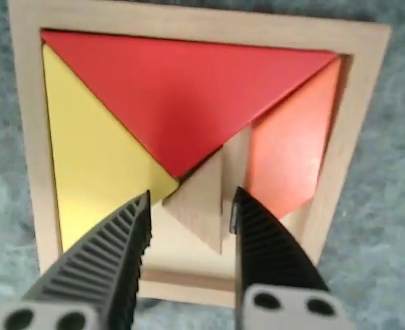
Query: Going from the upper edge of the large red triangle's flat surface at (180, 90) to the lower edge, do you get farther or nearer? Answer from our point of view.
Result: Farther.
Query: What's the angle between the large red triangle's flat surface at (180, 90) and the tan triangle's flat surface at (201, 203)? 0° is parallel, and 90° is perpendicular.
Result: 16 degrees.
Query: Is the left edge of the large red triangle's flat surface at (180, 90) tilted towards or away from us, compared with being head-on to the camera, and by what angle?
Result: Away by 4 degrees.
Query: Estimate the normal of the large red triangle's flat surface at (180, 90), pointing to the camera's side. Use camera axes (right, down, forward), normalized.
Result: [0.00, 0.43, -0.90]
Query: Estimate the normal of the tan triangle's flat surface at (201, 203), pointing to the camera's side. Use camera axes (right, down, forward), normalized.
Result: [-0.25, 0.30, -0.92]
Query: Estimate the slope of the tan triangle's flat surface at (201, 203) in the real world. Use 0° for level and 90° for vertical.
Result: 16 degrees.
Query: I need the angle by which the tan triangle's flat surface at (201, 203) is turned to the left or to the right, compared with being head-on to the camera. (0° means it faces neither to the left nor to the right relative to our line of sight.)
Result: Left by 16 degrees.
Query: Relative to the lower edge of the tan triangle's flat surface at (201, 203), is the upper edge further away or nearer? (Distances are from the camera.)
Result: Nearer.
